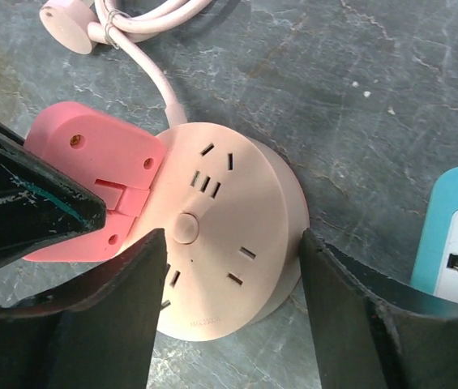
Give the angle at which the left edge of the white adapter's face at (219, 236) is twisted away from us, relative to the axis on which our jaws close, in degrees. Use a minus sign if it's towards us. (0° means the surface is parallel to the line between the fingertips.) 28
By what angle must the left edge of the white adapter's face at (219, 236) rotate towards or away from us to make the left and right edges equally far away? turn it towards us by 31°
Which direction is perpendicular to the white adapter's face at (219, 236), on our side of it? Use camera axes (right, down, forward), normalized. [-0.49, -0.10, -0.87]
